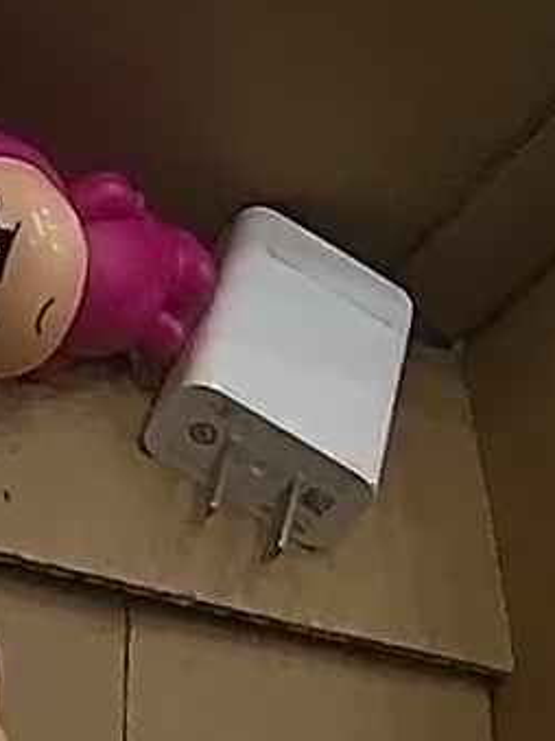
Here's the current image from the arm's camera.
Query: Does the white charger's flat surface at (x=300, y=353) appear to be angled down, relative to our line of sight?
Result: No
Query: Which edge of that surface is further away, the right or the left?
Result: Right
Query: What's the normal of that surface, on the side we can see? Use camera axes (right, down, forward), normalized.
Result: (0.51, -0.53, -0.67)
